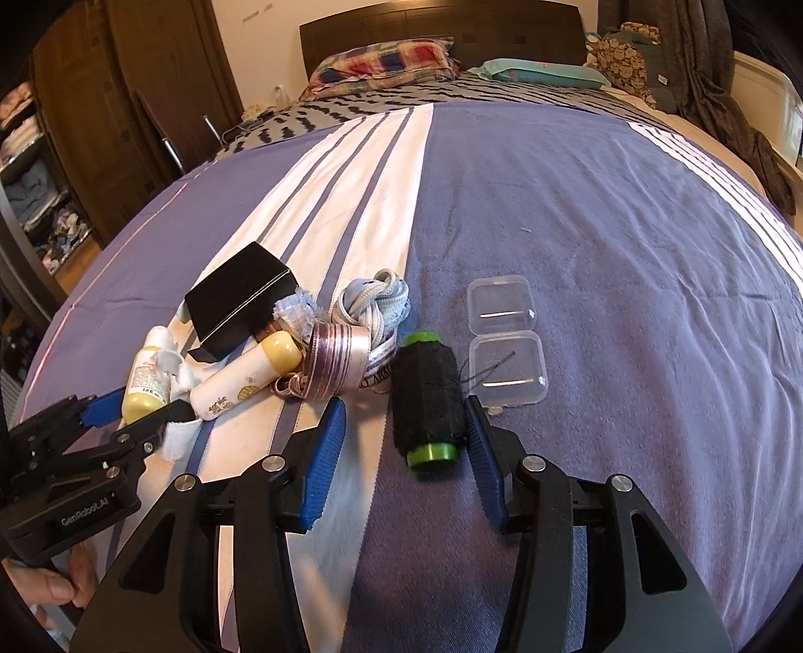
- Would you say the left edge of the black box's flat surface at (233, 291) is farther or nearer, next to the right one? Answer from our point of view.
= farther
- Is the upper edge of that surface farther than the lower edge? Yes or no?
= yes
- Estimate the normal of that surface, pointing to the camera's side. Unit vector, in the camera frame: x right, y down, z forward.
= x=-0.19, y=-0.62, z=-0.76
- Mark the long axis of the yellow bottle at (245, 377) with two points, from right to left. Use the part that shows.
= (296, 344) and (195, 411)
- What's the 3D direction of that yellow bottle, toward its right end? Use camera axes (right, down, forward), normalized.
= x=0.84, y=-0.52, z=0.17
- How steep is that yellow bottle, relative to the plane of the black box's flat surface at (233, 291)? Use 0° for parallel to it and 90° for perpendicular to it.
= 2 degrees
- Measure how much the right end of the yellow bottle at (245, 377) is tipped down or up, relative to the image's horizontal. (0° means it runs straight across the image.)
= 33 degrees up
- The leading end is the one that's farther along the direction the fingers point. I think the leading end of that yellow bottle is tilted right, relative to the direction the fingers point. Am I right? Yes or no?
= yes
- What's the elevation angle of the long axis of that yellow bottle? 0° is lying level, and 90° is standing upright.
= 3 degrees
